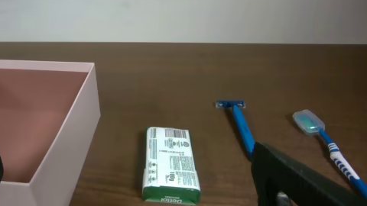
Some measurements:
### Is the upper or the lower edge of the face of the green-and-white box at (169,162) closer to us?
the lower edge

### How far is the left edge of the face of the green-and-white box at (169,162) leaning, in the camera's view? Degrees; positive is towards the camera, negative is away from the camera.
6

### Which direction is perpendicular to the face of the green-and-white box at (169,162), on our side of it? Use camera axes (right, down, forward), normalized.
(0.10, -0.80, -0.59)

